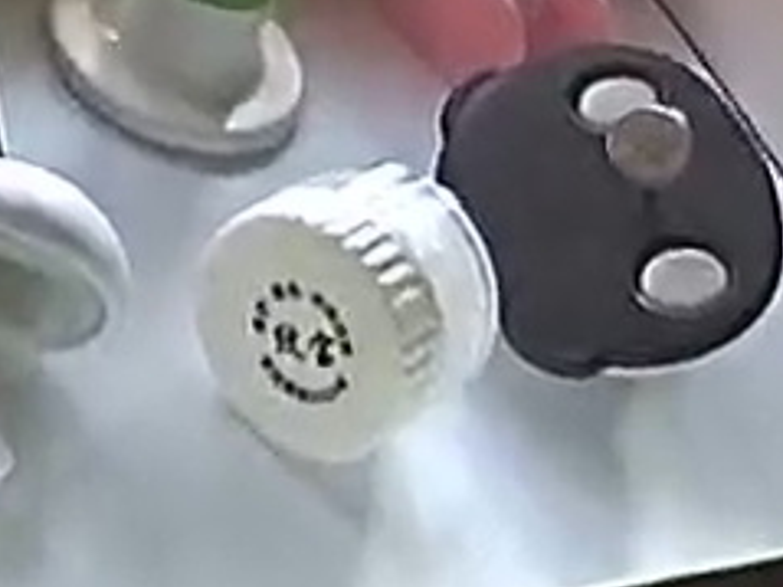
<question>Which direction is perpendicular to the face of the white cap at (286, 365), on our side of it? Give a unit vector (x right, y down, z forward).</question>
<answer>(-0.53, 0.31, -0.79)</answer>
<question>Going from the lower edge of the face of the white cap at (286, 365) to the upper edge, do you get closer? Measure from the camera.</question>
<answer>Yes.</answer>
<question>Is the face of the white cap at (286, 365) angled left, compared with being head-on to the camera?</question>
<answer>Yes.</answer>
